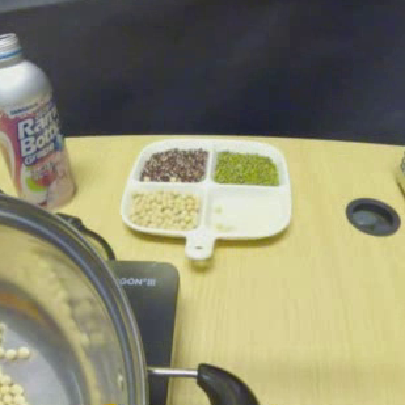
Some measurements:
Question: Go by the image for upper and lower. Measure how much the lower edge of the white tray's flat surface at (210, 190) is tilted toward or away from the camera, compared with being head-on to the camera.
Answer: 52 degrees toward the camera

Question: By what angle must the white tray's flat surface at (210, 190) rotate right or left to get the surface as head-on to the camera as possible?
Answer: turn it 6 degrees right

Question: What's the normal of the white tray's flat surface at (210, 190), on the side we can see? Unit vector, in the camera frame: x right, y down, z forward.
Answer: [-0.08, -0.76, -0.64]

